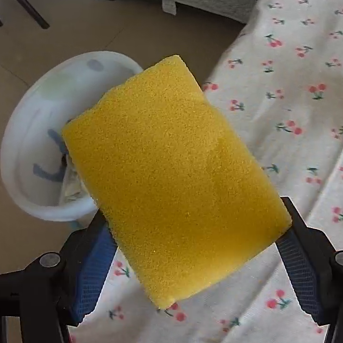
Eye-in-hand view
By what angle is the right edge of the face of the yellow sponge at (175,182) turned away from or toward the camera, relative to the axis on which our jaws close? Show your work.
Normal (right, down, forward): [-0.11, -0.21, -0.97]
Line between the fingertips: [1.00, 0.01, -0.09]
Result: Toward by 1°.
